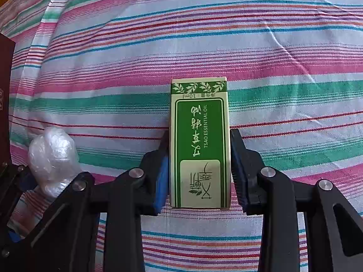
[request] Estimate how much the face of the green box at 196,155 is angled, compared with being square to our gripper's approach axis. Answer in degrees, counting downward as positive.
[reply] -34
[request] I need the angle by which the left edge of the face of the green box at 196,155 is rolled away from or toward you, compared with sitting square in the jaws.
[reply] 6 degrees away from me
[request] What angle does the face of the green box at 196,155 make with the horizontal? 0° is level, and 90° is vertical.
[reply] 4 degrees
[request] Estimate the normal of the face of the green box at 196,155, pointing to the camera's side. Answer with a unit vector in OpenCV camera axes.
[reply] [-0.19, -0.08, -0.98]
